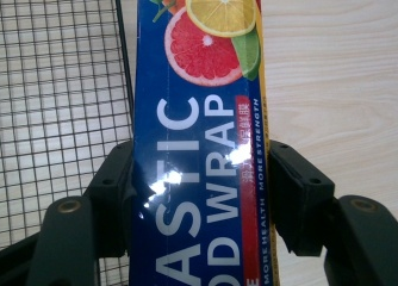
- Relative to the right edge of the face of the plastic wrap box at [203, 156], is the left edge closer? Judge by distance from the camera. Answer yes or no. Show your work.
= Normal (right, down, forward): (0.15, -0.23, -0.96)
Result: Yes.
